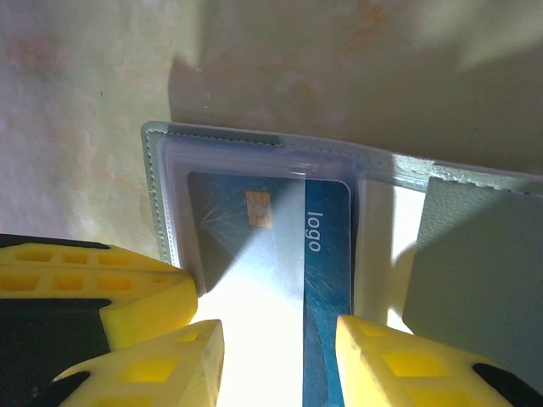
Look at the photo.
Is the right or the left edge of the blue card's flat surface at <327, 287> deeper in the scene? Left.
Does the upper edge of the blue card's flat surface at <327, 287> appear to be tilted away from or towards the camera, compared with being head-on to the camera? Towards.
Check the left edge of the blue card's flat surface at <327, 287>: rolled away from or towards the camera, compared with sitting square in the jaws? Away.
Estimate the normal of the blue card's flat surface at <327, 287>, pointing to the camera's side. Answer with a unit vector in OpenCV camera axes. (-0.52, 0.28, -0.81)
